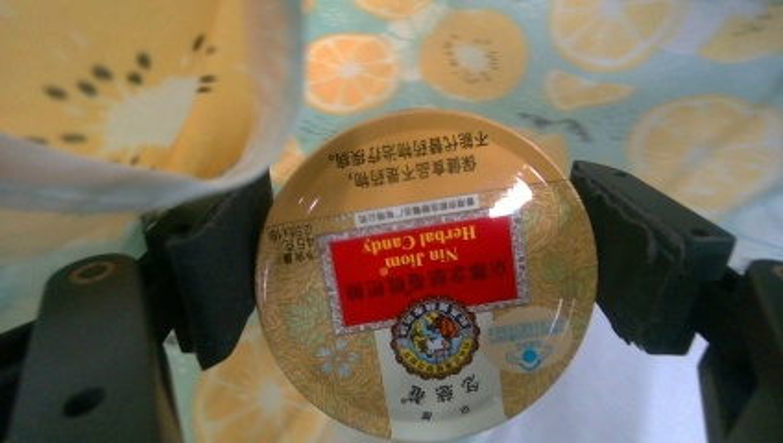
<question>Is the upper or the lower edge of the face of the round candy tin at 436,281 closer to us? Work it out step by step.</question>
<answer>Normal (right, down, forward): [0.01, 0.10, -0.99]
Result: The upper edge.</answer>
